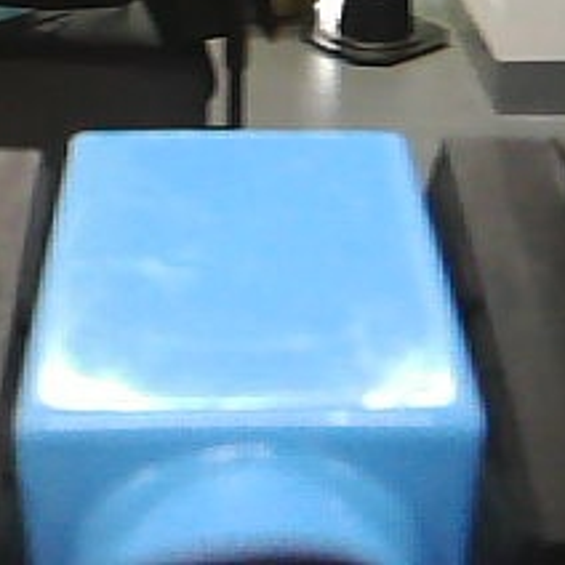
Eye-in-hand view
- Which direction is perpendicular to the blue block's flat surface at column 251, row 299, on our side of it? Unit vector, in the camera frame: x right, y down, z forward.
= x=0.06, y=-0.79, z=-0.61
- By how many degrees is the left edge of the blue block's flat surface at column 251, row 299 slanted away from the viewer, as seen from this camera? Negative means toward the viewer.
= -5
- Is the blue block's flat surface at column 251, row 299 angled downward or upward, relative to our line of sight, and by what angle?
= 52° up
